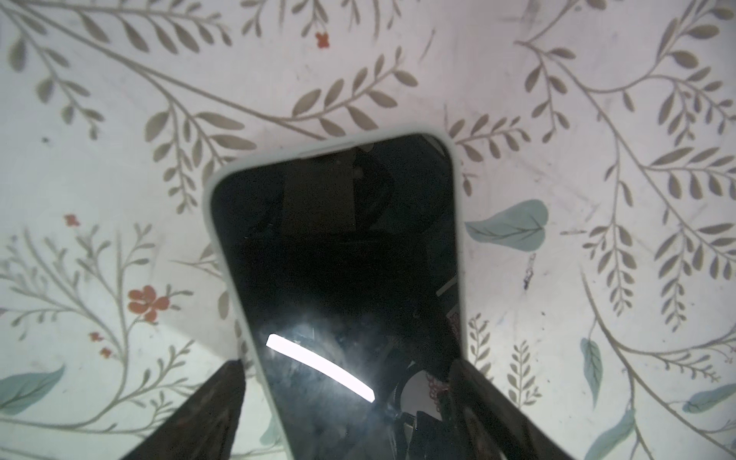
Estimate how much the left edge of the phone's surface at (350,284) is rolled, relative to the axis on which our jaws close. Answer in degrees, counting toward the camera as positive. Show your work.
Normal (right, down, forward): x=0.14, y=0.23, z=-0.96
Line between the fingertips: x=1.00, y=0.00, z=0.09
Result: 3
